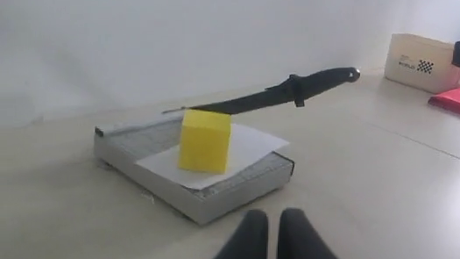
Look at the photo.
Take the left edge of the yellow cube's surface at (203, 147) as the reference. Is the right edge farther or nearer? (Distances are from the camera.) Nearer
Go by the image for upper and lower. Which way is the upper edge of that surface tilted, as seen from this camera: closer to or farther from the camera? Closer
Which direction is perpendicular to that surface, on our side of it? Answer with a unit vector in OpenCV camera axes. [-0.16, 0.36, -0.92]
